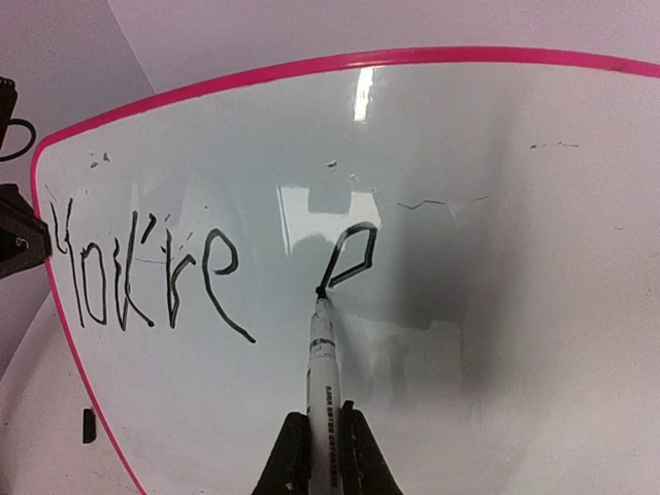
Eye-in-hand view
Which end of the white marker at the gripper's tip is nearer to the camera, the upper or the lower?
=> lower
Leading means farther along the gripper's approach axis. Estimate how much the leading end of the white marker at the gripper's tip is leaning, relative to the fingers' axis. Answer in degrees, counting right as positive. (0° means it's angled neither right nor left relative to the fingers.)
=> -1
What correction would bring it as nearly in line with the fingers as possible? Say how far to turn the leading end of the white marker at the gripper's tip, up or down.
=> turn it 4 degrees up
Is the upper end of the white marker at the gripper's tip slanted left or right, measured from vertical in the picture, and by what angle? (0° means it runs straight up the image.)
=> 2 degrees left
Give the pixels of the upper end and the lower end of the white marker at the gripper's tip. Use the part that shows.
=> (x=320, y=297) and (x=326, y=494)
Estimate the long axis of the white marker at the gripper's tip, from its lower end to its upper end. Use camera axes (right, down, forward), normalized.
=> [-0.04, -0.37, 0.93]
